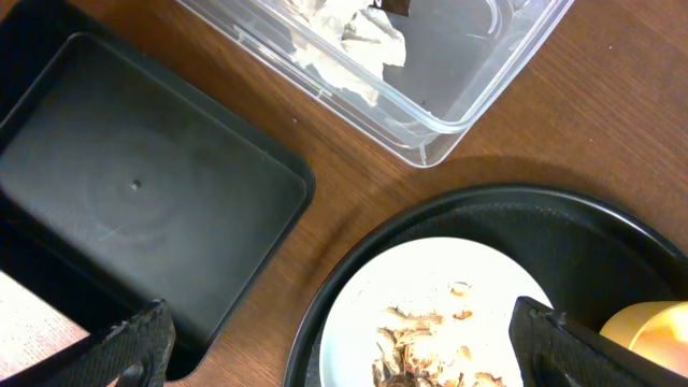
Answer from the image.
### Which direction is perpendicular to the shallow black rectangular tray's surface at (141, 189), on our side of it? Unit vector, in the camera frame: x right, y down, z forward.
[0.00, -0.09, -1.00]

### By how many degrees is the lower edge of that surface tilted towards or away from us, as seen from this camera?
7 deg towards us

